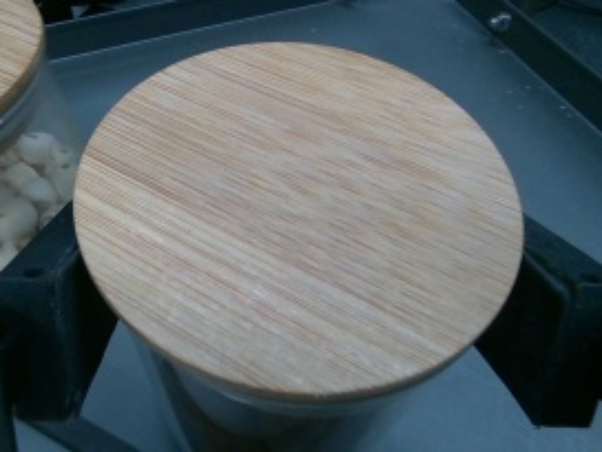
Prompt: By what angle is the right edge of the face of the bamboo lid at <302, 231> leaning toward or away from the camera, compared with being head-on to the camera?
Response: Away from the camera by 8°

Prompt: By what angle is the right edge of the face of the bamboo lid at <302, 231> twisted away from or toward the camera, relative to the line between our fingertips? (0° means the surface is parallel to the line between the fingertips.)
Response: 0°

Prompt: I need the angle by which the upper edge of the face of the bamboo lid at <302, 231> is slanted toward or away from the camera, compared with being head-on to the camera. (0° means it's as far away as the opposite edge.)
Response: Away from the camera by 32°

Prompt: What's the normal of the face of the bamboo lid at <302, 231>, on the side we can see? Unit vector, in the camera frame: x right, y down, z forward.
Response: (0.11, -0.53, -0.84)

